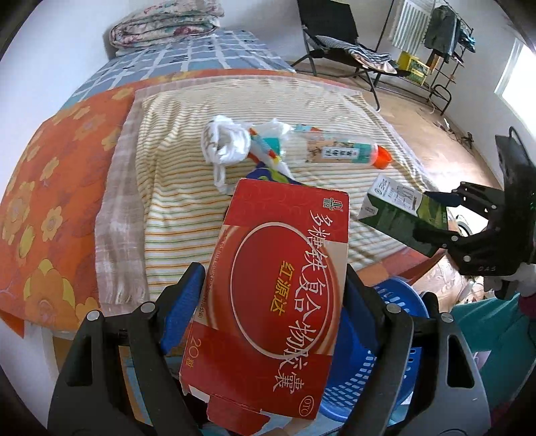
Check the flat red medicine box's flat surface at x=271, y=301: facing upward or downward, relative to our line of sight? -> upward
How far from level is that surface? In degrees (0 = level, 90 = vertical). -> 18 degrees
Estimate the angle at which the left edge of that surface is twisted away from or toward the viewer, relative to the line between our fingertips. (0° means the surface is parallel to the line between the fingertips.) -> away from the viewer by 8 degrees
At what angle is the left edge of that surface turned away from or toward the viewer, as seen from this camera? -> away from the viewer by 7 degrees
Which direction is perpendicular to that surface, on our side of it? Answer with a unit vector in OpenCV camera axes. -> (-0.14, -0.52, -0.84)
